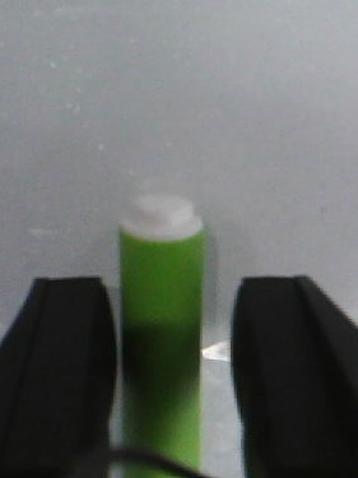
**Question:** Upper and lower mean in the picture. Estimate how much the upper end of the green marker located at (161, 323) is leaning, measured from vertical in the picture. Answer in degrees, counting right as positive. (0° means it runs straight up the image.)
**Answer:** 1

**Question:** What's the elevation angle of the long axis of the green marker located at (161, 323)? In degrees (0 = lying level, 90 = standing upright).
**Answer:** 2 degrees

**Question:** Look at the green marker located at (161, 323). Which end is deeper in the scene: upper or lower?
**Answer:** The lower end

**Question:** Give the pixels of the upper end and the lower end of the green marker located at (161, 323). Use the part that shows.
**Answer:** (163, 195) and (160, 467)

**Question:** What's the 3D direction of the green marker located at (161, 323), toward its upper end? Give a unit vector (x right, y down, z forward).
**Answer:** (0.02, -0.97, -0.25)

